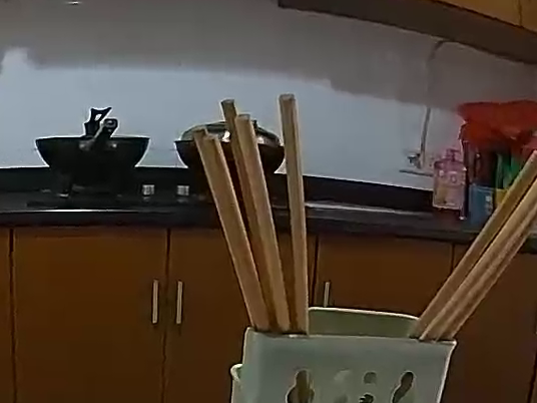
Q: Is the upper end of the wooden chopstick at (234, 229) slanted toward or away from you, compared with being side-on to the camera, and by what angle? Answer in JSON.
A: {"direction": "toward", "degrees": 26}
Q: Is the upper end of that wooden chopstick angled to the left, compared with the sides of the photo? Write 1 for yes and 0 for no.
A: 1
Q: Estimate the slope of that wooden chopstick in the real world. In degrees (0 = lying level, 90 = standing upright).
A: 62 deg
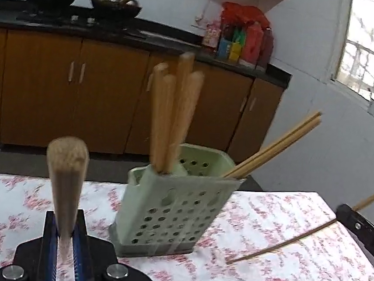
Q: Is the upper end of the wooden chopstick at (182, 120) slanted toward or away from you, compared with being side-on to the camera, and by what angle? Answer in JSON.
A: {"direction": "toward", "degrees": 49}
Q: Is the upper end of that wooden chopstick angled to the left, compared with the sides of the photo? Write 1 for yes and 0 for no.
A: 0
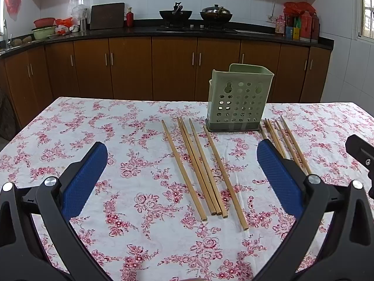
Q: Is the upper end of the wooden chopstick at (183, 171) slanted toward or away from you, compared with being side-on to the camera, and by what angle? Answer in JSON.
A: {"direction": "away", "degrees": 44}
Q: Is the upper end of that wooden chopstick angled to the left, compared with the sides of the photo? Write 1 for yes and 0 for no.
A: 1
